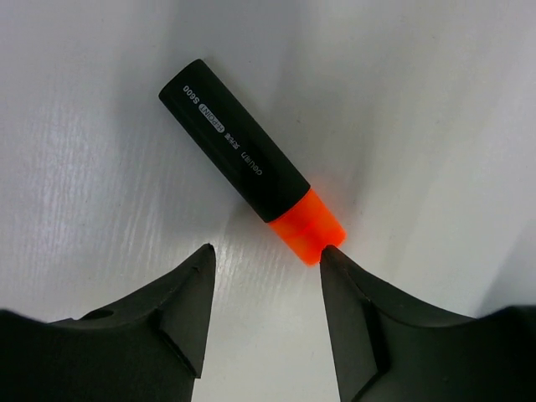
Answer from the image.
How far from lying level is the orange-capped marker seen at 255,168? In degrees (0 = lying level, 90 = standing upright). 6°
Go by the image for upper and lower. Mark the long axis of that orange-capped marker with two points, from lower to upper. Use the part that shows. 328,254 and 176,75
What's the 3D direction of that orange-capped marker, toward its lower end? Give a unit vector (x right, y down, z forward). x=0.64, y=0.74, z=0.21
